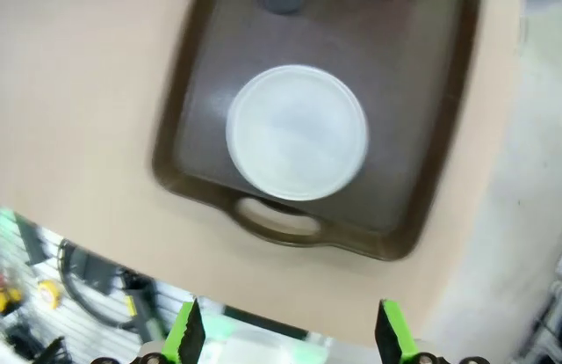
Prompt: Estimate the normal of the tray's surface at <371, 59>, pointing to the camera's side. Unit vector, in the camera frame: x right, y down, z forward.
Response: [-0.09, 0.16, -0.98]

